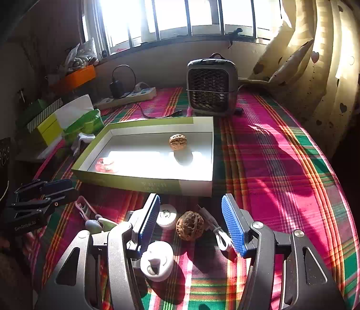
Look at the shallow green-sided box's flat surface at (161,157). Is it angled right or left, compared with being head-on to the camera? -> Left.
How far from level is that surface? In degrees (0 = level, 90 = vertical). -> 1°.
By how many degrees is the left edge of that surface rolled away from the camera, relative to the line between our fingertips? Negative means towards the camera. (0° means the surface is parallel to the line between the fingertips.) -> 6
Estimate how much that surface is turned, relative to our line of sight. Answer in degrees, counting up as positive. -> 47
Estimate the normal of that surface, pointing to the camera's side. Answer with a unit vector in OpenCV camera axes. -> (-0.15, -0.72, -0.67)
